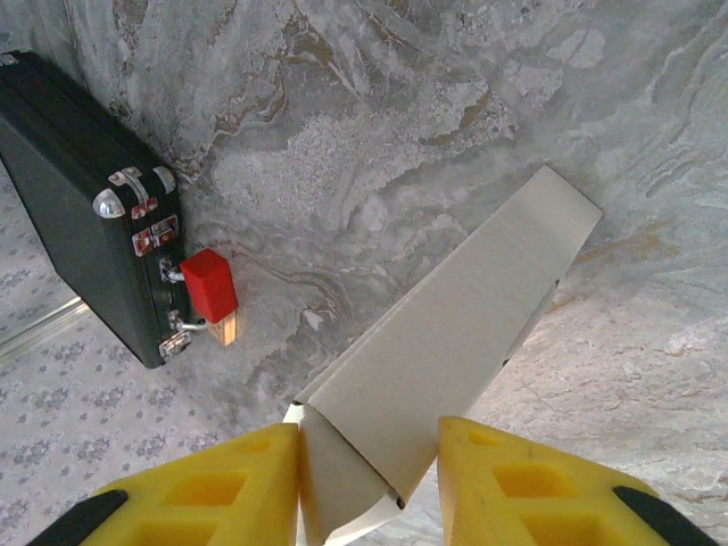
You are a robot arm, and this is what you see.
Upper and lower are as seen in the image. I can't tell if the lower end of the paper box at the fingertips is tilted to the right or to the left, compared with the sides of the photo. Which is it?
to the left
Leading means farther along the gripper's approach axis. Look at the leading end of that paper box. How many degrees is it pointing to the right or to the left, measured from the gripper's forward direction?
41 degrees to the right
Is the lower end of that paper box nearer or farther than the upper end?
nearer
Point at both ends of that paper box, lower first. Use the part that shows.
(x=291, y=527) and (x=575, y=185)
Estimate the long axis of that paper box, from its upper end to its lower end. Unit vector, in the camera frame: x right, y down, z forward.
x=-0.63, y=0.55, z=-0.55
